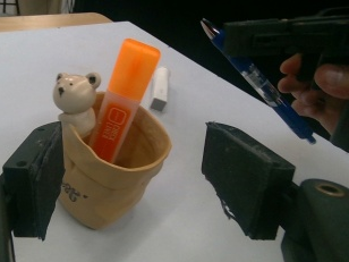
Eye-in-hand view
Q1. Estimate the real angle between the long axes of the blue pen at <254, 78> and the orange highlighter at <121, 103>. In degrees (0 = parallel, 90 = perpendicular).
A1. 68 deg

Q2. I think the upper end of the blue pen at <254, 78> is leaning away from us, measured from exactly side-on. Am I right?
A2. no

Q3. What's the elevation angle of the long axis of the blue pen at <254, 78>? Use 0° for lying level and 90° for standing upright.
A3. 23 deg

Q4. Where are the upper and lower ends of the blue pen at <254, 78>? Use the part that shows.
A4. <199, 22> and <315, 142>

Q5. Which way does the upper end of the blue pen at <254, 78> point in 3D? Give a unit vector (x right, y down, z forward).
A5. [-0.69, -0.62, -0.38]

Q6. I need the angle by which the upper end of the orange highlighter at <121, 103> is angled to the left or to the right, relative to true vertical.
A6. to the right by 1 deg

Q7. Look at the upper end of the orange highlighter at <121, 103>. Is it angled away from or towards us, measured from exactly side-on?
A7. towards us

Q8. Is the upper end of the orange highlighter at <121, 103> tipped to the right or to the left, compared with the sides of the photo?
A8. to the right

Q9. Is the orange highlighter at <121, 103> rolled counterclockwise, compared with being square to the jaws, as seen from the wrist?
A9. no

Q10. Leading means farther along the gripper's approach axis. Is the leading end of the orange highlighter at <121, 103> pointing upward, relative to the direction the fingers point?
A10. no

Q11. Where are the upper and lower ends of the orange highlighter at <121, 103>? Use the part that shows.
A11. <143, 43> and <100, 158>

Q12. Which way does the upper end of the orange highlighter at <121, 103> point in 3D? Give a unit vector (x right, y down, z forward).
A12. [0.42, -0.80, -0.43]

